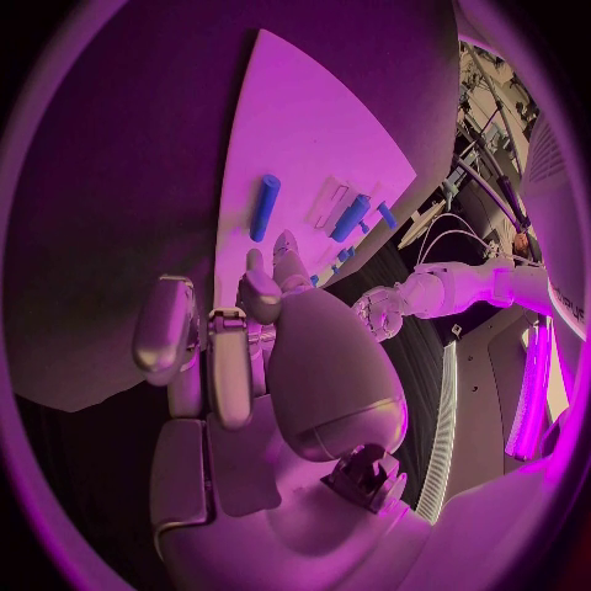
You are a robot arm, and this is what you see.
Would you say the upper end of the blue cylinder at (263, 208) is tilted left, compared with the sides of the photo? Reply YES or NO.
NO
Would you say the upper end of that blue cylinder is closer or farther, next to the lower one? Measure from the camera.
Closer.
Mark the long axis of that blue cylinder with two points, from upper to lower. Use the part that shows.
(274, 176) and (254, 241)
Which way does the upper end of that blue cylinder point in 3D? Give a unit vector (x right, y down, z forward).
(0.41, -0.46, -0.79)
